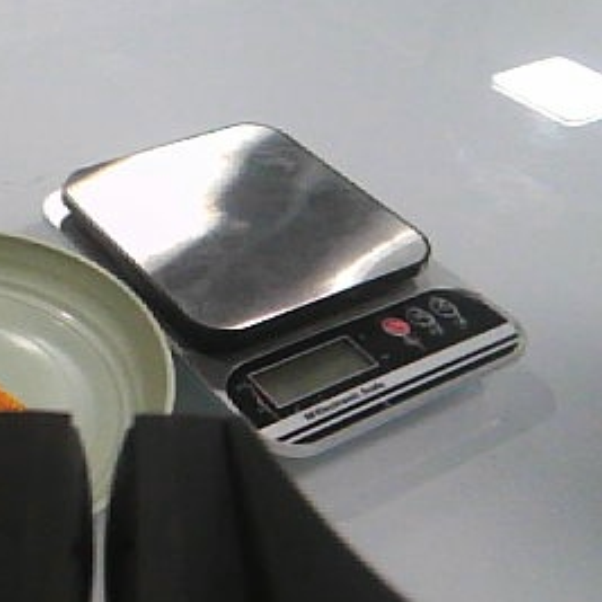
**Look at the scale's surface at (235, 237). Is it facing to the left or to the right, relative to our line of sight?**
Right.

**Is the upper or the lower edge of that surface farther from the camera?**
The upper edge.

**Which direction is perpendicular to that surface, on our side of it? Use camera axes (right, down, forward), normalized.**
x=0.16, y=-0.77, z=-0.62

